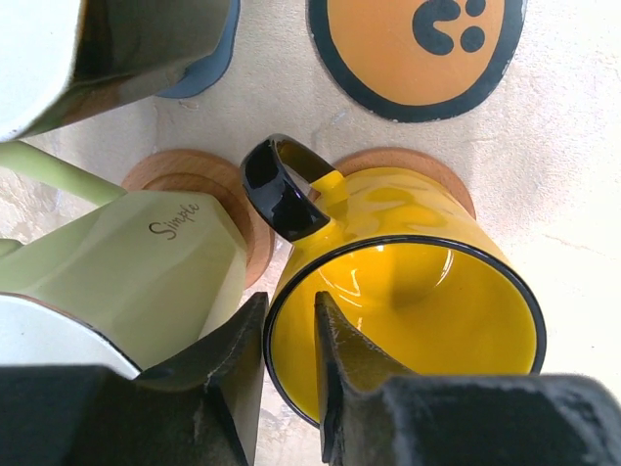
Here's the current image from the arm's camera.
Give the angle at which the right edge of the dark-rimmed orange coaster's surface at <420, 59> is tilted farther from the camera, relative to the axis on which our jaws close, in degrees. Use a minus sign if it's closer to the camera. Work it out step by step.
Normal (right, down, forward): x=-0.12, y=0.44, z=-0.89
Line between the fingertips: x=1.00, y=0.00, z=0.01
Result: -7
